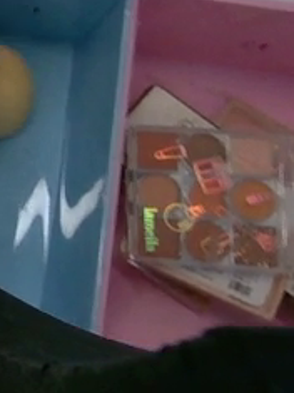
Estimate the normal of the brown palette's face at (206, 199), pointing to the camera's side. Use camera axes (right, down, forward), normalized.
x=0.37, y=-0.15, z=-0.92
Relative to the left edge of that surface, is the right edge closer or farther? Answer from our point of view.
farther
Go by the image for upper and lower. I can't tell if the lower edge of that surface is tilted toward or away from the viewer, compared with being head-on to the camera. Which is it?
toward the viewer
